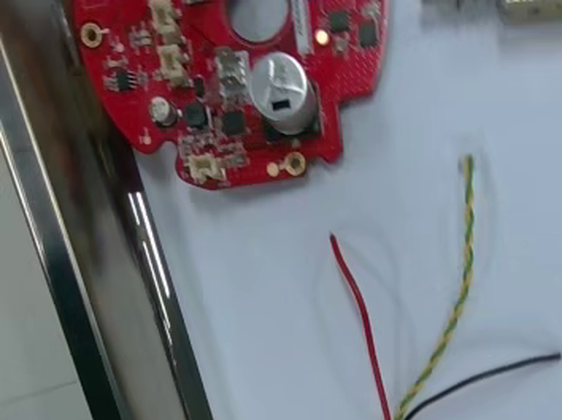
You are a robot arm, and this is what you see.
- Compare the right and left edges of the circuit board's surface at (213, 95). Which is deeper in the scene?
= the left edge
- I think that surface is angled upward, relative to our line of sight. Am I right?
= yes
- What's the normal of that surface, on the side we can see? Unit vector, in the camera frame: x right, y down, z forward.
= (-0.20, -0.16, -0.97)
